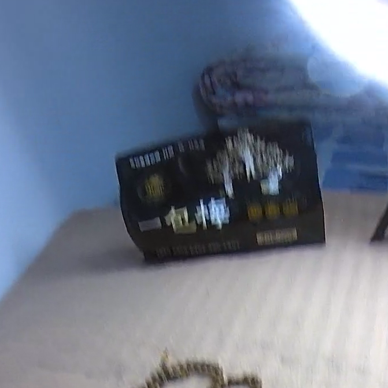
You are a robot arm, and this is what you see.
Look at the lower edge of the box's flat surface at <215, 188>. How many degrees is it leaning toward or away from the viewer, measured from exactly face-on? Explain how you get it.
Normal (right, down, forward): (-0.28, 0.00, -0.96)
Result: toward by 1 degree
